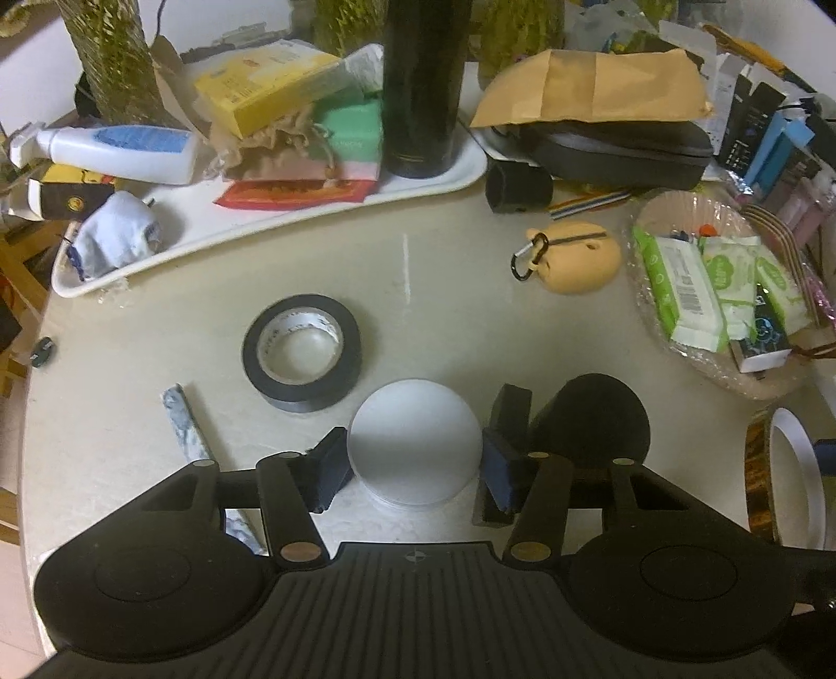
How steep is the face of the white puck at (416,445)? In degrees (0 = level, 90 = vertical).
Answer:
1°
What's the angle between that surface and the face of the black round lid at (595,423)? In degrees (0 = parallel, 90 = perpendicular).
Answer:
1°
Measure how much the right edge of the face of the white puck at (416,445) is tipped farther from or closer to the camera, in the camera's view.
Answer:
2° farther
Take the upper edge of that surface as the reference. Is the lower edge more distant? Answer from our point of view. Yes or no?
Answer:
no
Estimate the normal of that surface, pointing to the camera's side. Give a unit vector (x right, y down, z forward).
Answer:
x=0.04, y=-0.52, z=-0.85
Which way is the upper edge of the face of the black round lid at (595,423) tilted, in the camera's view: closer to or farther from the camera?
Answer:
farther
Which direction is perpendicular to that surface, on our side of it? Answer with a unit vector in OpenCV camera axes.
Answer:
x=0.05, y=-0.51, z=-0.86
